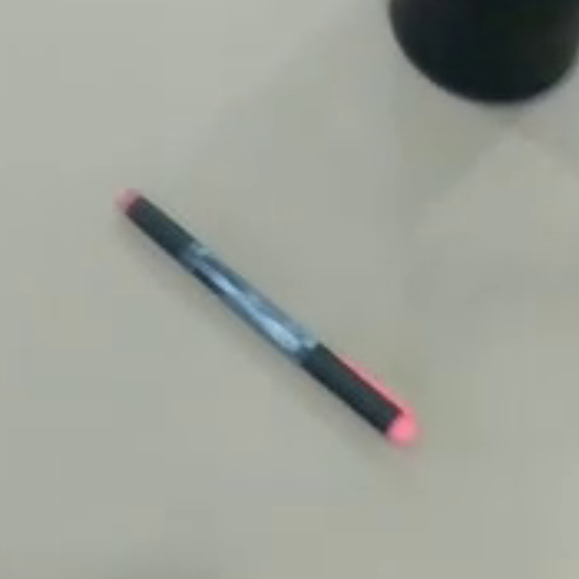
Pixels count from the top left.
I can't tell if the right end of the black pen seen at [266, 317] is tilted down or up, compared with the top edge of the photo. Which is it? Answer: Down.
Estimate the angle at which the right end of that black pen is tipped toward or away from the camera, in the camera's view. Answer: Toward the camera by 8°.
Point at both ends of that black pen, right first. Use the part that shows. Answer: [411, 439] and [120, 196]
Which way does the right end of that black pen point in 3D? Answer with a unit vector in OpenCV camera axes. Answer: x=0.76, y=0.63, z=-0.13
